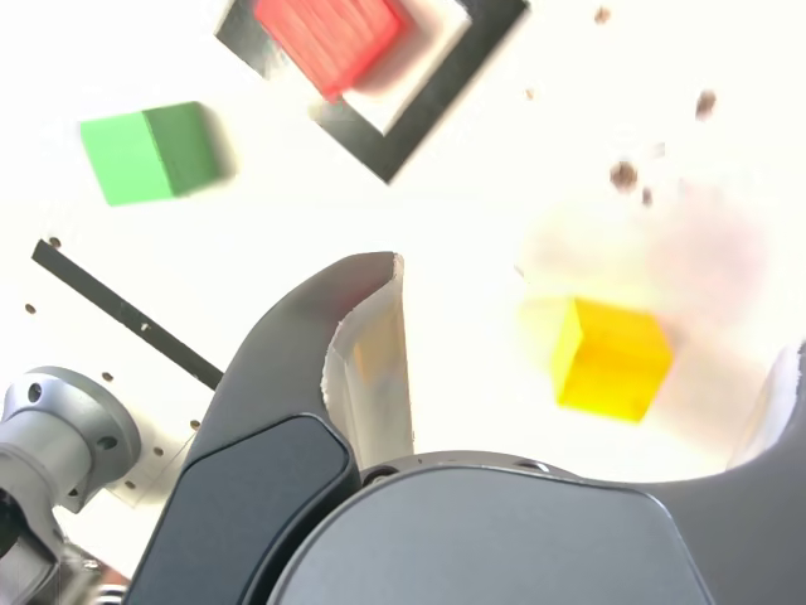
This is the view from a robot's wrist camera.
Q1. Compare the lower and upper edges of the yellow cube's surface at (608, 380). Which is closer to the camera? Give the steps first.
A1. Normal (right, down, forward): [-0.14, 0.43, -0.89]
Result: the upper edge

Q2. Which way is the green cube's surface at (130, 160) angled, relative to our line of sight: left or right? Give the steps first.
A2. Normal (right, down, forward): [-0.21, 0.43, -0.88]
Result: left

